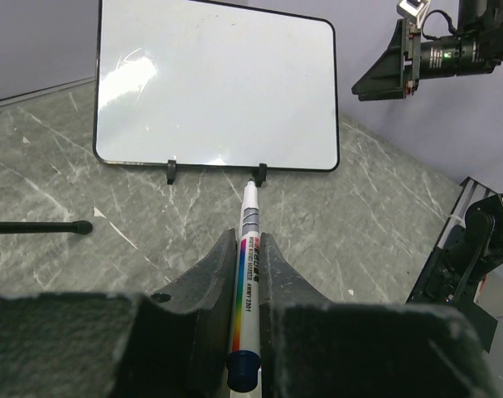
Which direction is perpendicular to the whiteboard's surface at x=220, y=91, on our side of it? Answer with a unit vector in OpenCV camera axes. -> x=0.21, y=-0.08, z=-0.98
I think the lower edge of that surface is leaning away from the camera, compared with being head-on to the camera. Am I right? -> nope
